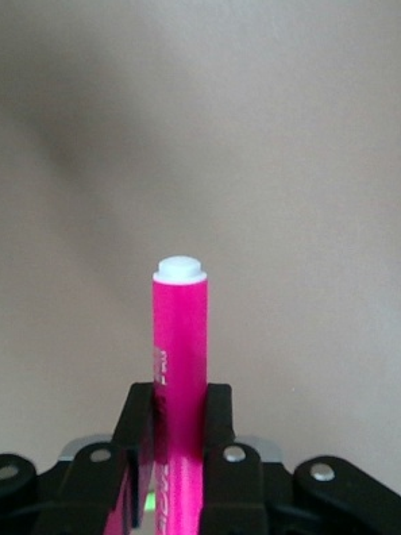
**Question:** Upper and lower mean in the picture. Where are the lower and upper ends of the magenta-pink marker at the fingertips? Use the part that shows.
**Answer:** (178, 534) and (181, 256)

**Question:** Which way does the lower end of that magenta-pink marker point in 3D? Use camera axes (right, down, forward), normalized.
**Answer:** x=-0.02, y=0.97, z=0.23

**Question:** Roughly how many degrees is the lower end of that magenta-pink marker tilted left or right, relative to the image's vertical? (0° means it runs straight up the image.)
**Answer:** Left by 1°.

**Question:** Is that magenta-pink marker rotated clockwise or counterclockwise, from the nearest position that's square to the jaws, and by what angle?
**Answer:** Clockwise by 2°.

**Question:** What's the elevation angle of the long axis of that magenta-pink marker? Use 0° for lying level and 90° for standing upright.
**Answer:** 19°.

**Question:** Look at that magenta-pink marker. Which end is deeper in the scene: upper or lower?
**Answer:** The lower end.

